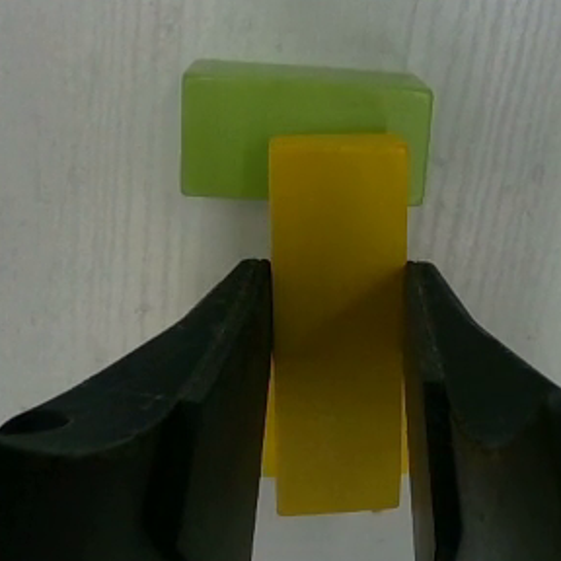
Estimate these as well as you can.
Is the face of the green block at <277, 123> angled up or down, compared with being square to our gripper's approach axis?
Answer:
up
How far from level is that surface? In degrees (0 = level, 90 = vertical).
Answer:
5 degrees
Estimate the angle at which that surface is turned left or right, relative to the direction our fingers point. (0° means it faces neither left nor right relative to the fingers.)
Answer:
right by 8 degrees
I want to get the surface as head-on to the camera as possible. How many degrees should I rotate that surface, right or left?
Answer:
0 degrees
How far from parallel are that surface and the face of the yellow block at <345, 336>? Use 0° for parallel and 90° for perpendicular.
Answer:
5 degrees
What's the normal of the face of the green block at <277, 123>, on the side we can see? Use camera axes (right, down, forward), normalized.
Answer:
(0.01, 0.24, -0.97)
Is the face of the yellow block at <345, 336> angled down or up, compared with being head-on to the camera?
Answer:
down
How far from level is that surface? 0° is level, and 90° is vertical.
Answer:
3 degrees
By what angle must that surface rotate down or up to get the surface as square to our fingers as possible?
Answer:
turn it down by 36 degrees
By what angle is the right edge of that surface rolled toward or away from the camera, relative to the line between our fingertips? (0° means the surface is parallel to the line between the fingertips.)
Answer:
away from the camera by 10 degrees
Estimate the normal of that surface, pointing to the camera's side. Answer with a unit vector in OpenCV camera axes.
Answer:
(0.07, 0.31, -0.95)
